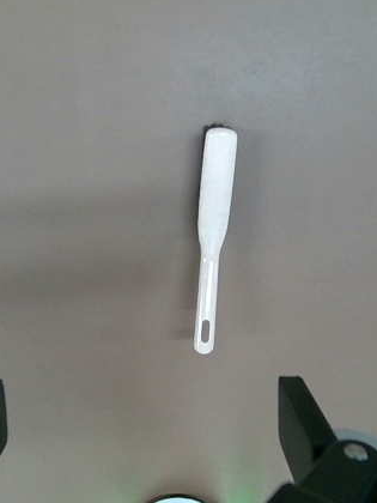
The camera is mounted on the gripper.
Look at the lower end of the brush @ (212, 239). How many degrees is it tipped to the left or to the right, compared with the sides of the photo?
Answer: left by 5 degrees
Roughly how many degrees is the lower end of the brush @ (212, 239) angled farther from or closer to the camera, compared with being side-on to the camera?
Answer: farther by 15 degrees
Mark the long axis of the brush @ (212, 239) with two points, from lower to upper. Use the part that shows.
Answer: (201, 354) and (222, 127)
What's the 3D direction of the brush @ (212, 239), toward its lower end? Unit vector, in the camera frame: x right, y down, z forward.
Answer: (-0.08, 0.96, 0.28)
